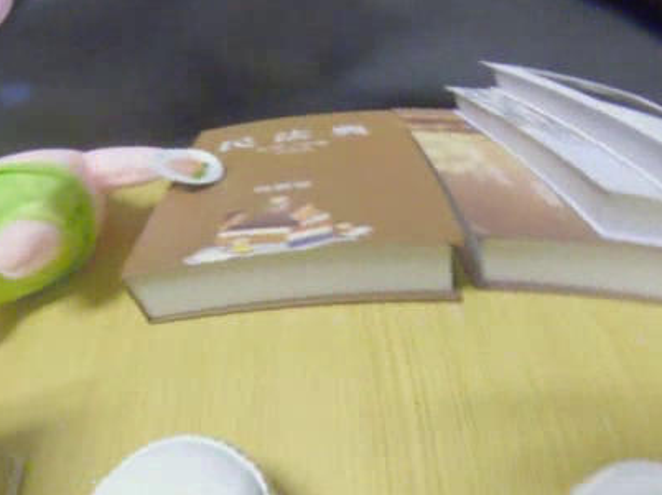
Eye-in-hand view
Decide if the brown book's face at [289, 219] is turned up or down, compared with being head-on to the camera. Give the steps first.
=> Normal (right, down, forward): [-0.17, -0.82, -0.54]
Result: Up
